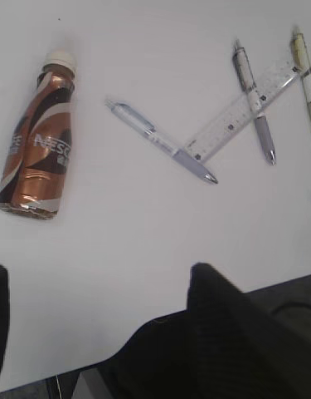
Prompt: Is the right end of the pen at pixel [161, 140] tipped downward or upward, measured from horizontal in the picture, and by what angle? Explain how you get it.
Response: Ends: right [216, 184]; left [107, 98]
Result: 38 degrees downward

